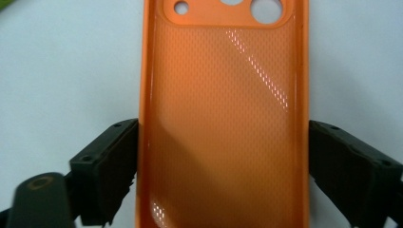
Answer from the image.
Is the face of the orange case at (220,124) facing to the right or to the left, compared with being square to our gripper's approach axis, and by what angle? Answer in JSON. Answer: {"direction": "left", "degrees": 1}
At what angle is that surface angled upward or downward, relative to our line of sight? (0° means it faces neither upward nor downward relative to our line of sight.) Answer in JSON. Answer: {"direction": "up", "degrees": 4}
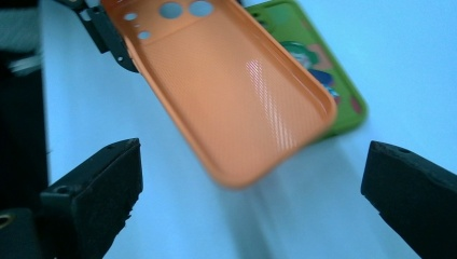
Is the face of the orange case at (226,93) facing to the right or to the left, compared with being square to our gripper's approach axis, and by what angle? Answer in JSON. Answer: {"direction": "left", "degrees": 2}
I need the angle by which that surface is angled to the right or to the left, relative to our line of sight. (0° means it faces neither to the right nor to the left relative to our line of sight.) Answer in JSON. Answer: {"direction": "left", "degrees": 2}
